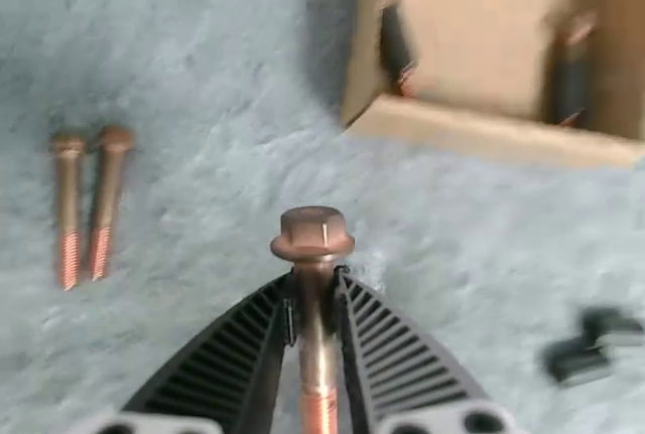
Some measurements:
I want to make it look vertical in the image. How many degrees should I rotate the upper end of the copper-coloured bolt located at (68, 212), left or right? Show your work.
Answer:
Ends: upper (67, 134); lower (69, 290)
Result: Turn it right by 1 deg.
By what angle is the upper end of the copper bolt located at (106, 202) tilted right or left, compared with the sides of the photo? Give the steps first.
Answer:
Ends: upper (117, 125); lower (95, 280)
Result: Right by 8 deg.
